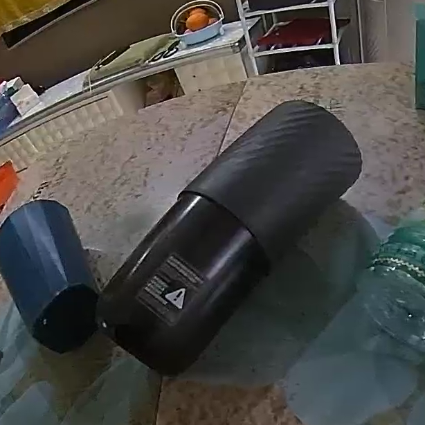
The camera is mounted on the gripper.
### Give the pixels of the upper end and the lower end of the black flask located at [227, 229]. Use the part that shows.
[339, 120] and [130, 353]

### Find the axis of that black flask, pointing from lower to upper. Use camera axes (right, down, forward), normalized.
x=0.63, y=-0.71, z=0.31

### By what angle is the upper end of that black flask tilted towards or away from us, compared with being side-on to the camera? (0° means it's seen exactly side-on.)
20° away

